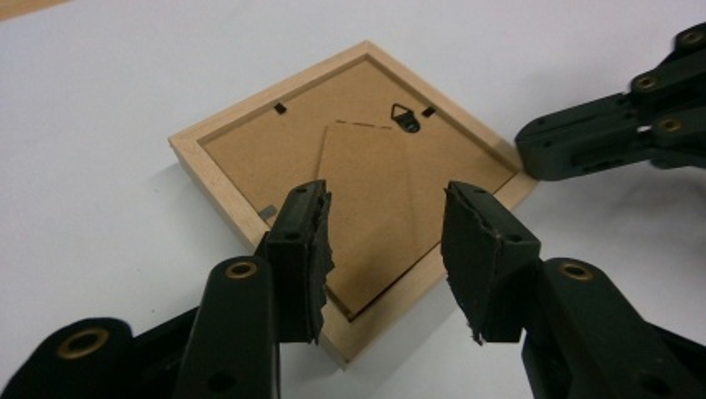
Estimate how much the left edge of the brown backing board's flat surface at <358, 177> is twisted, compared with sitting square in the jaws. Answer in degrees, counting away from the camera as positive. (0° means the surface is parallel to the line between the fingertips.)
-4
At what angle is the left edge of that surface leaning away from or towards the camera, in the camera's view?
5 degrees towards.
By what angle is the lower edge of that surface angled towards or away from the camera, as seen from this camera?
37 degrees towards.
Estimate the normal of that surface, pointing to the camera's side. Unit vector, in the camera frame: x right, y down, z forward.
x=0.06, y=-0.54, z=-0.84
